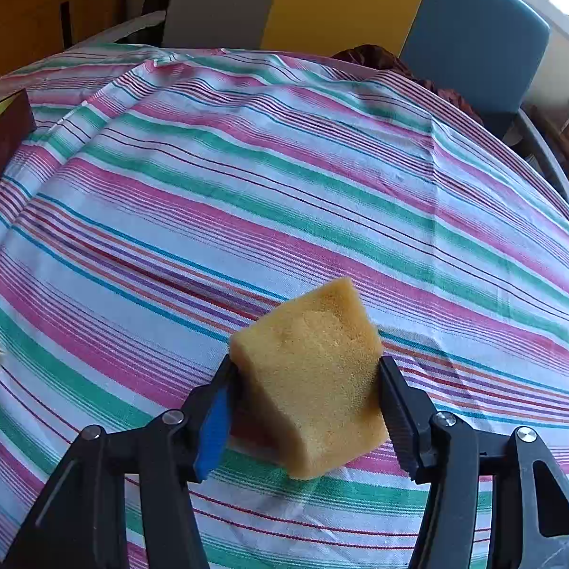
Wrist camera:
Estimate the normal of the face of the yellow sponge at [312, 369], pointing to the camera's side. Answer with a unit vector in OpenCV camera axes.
[0.22, -0.44, -0.87]

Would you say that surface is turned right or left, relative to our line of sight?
right

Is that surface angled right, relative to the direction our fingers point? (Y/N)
Y

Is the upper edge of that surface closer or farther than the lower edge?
farther

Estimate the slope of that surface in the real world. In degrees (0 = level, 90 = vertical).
4°

